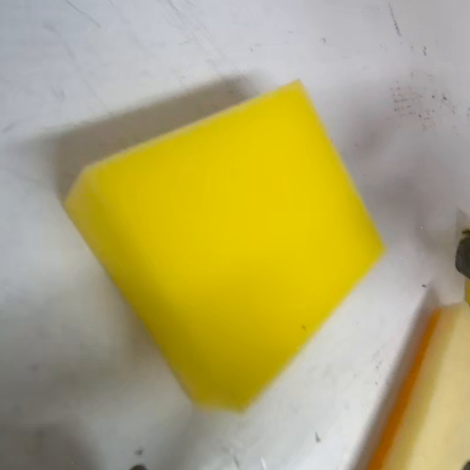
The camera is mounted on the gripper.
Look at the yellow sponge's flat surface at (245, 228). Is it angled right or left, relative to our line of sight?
right
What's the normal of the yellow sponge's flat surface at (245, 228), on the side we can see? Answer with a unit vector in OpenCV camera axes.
x=0.48, y=-0.24, z=-0.84
